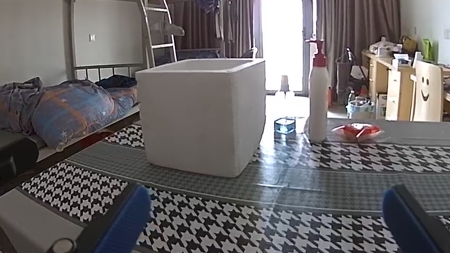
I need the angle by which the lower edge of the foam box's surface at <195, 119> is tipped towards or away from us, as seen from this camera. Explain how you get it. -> Normal (right, down, forward): x=-0.38, y=0.32, z=-0.87
Result: 20° away
